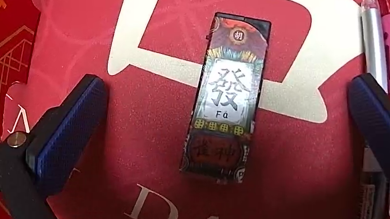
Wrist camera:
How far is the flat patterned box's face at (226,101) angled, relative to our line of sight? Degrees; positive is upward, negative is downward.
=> 6
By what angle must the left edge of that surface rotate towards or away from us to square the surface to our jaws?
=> turn it towards us by 1°
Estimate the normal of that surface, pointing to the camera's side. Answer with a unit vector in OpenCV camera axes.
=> [-0.10, -0.07, -0.99]
